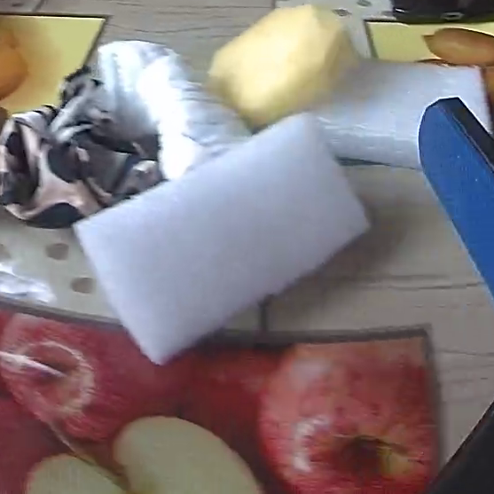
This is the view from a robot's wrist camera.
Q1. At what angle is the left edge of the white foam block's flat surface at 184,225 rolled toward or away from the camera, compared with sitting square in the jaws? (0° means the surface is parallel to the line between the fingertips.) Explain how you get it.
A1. Normal (right, down, forward): x=0.26, y=-0.02, z=-0.96
Line between the fingertips: x=0.99, y=-0.03, z=0.10
Result: 9° toward

